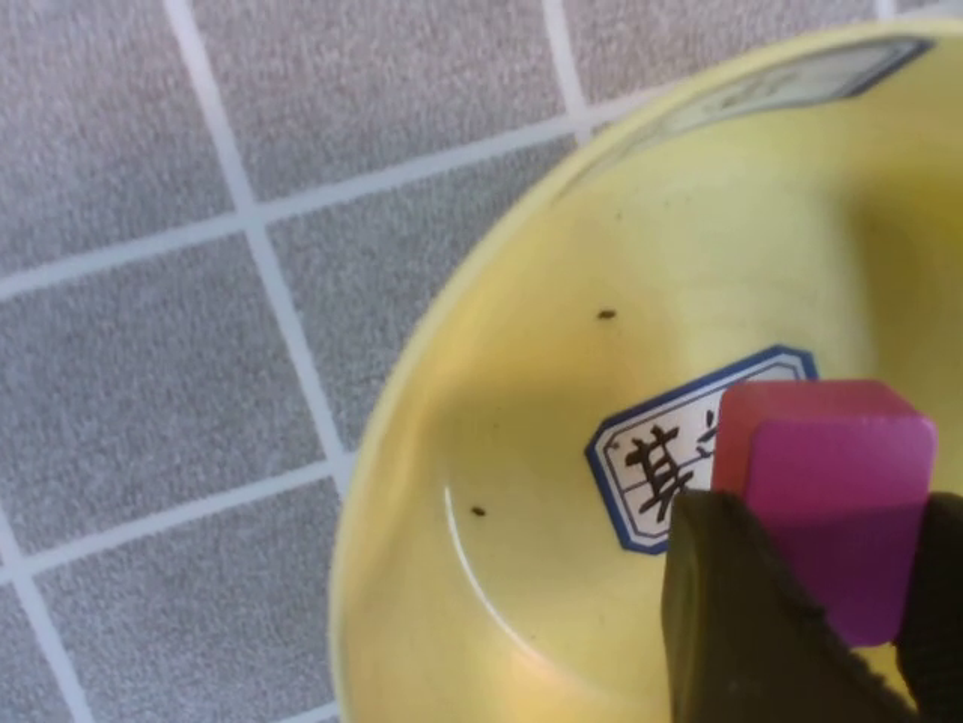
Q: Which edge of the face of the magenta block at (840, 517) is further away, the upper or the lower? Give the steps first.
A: Normal (right, down, forward): (-0.02, 0.34, -0.94)
Result: Lower.
